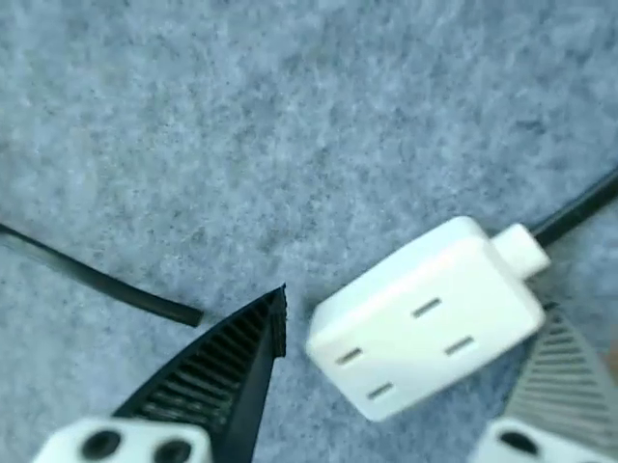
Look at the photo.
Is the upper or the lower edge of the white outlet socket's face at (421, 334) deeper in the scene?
Lower.
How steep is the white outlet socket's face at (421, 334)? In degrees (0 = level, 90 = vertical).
4 degrees.
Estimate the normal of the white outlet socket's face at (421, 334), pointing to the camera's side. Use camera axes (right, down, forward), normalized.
(-0.23, 0.40, -0.89)
